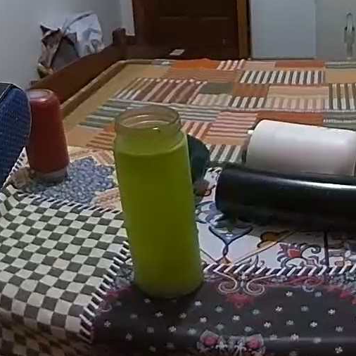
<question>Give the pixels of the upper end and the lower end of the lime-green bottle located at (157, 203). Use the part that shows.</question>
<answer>(146, 107) and (171, 297)</answer>
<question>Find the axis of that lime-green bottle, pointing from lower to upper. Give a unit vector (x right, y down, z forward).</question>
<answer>(-0.08, -0.88, -0.46)</answer>
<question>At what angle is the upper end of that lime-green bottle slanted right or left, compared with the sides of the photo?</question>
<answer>8° left</answer>
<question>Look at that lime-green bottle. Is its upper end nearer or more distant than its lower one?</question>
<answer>nearer</answer>
